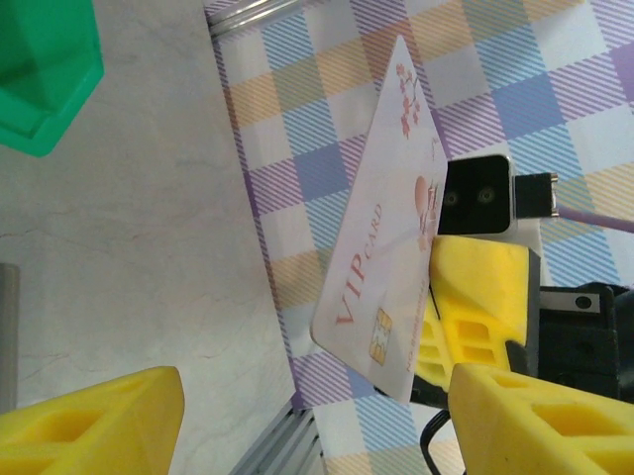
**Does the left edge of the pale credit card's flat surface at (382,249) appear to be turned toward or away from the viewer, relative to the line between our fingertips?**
toward

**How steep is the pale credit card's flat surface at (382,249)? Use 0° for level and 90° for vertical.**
26 deg

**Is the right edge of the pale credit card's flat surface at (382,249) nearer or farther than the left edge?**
farther

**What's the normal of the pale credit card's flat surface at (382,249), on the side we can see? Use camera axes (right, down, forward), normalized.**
[0.82, -0.03, -0.57]

